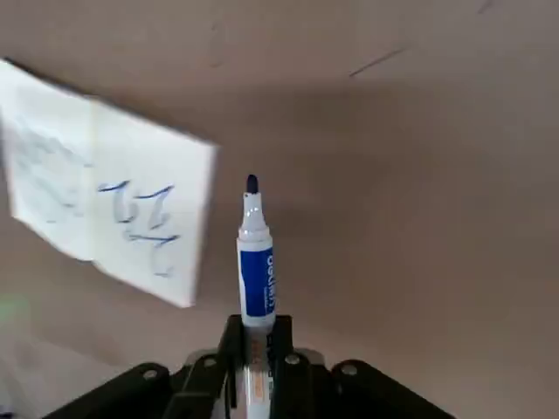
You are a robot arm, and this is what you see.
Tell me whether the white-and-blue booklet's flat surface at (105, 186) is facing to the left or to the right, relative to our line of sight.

to the left

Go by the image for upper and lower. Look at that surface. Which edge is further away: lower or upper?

the lower edge

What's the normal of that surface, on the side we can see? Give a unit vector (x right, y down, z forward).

[-0.33, 0.38, -0.86]

